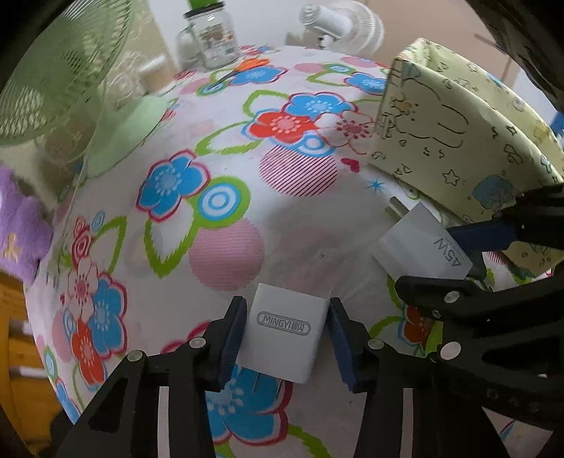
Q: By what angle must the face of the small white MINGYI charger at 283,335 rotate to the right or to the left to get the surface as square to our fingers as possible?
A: Turn it 5 degrees to the right
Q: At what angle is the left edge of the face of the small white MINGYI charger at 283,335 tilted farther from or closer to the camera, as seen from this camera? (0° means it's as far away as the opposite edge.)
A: 3 degrees farther from the camera
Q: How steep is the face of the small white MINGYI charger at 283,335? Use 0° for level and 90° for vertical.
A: 3 degrees
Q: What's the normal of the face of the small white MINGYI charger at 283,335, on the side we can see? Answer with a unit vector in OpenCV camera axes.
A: [-0.07, -0.47, -0.88]
